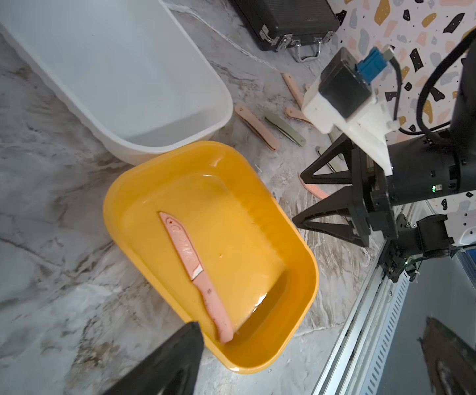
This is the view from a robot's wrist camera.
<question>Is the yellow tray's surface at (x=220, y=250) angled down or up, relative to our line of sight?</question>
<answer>up</answer>
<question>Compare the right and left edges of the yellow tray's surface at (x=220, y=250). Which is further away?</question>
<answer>right</answer>
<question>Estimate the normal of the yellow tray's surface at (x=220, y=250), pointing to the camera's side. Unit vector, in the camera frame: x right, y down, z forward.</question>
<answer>x=0.35, y=-0.33, z=-0.88</answer>
